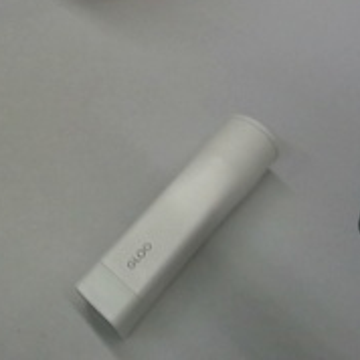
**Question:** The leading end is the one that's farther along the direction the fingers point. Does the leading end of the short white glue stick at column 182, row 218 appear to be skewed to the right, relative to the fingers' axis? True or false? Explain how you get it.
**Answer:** Ends: upper column 263, row 125; lower column 98, row 314
Axis, lower to upper (right, down, forward): [0.64, -0.70, 0.32]
Fingers: [-0.15, -0.44, 0.89]
Result: True.

